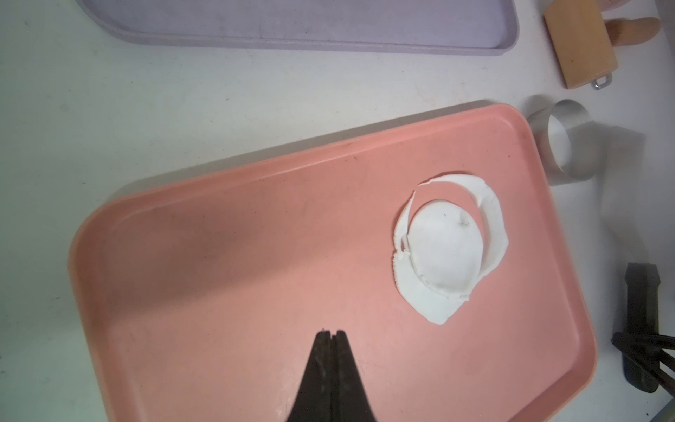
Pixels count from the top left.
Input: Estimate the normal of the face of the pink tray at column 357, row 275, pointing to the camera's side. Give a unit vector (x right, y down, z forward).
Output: [0.25, -0.08, -0.96]
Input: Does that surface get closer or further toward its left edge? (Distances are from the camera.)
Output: Closer
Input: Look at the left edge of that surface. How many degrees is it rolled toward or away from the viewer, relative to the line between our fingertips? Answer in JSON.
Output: {"direction": "toward", "degrees": 14}
